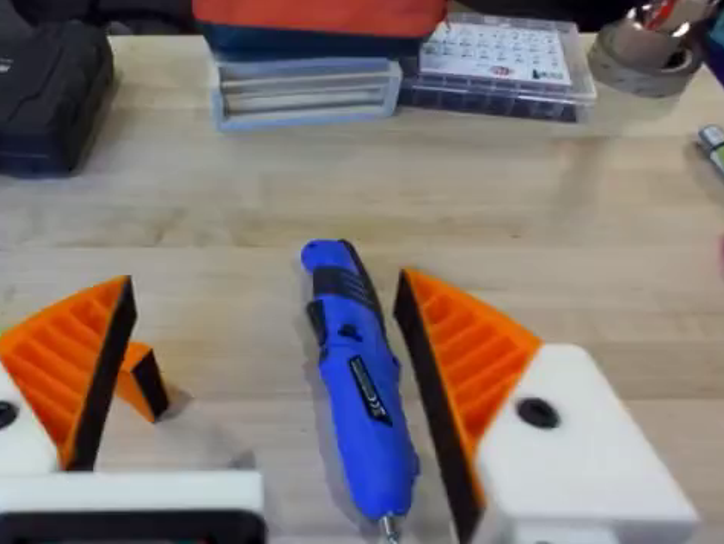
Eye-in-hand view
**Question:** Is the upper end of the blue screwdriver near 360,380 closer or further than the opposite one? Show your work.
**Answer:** Ends: upper 332,236; lower 392,543
Axis, lower to upper (right, down, forward): [-0.18, -0.81, 0.55]
Result: Further.

